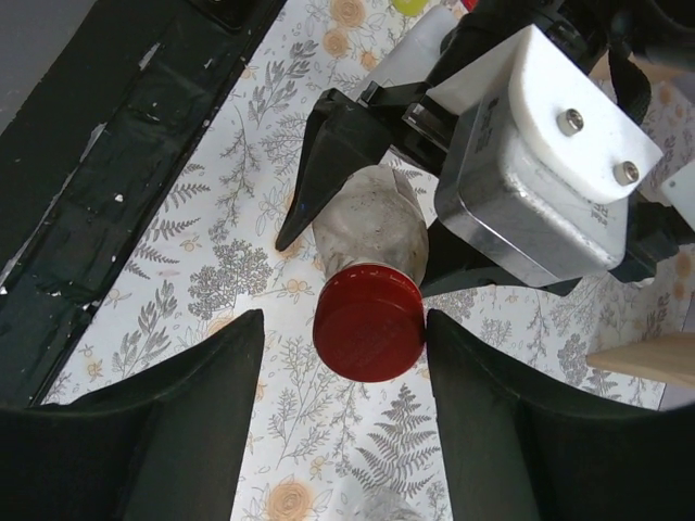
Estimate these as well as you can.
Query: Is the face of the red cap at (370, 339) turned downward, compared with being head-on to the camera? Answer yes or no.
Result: Yes
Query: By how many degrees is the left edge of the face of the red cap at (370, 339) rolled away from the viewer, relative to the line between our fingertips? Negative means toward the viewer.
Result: 0
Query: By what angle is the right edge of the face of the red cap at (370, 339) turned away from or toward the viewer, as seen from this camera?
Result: Away from the viewer by 3°
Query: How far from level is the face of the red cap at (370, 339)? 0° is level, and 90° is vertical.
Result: 33°
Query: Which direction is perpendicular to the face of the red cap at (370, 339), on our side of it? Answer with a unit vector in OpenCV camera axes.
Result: [0.00, 0.39, -0.92]
